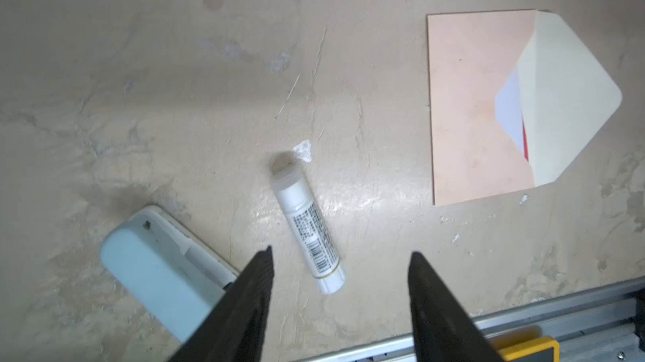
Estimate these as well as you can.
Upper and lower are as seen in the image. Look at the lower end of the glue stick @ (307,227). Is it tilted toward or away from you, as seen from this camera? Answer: Away from me.
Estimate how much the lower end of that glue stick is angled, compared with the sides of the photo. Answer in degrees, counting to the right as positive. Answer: 24
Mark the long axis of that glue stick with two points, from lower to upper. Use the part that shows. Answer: (336,291) and (282,170)
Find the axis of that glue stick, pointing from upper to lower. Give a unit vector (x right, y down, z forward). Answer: [0.41, 0.85, 0.33]
